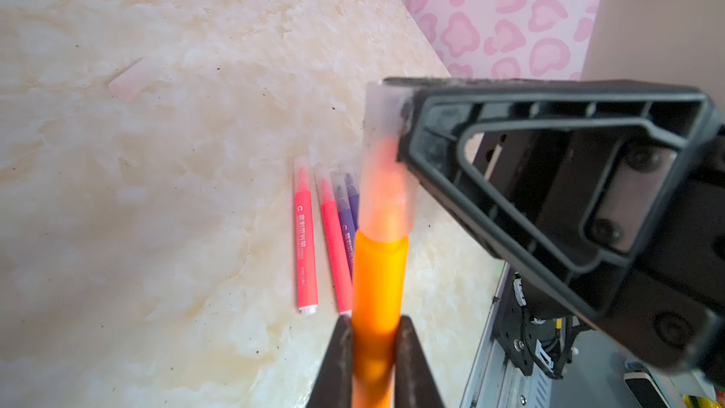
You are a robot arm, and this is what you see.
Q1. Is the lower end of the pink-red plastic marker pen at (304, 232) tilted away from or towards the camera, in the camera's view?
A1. Towards the camera

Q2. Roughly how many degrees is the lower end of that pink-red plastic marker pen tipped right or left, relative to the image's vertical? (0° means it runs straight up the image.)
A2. 2 degrees right

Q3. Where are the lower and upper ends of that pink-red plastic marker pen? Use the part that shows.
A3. (308, 314) and (301, 156)

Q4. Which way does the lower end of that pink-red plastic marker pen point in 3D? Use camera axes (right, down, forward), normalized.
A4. (0.13, 0.93, -0.35)

